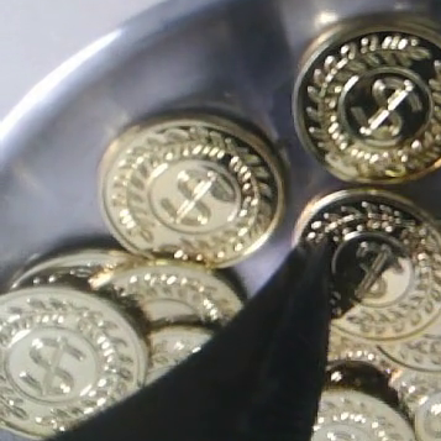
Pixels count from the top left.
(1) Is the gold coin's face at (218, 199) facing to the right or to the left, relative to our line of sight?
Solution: left
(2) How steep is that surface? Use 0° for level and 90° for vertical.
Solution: 8 deg
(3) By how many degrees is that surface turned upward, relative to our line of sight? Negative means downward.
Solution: -28
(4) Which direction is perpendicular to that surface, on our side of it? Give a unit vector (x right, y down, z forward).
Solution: [-0.13, 0.50, -0.86]
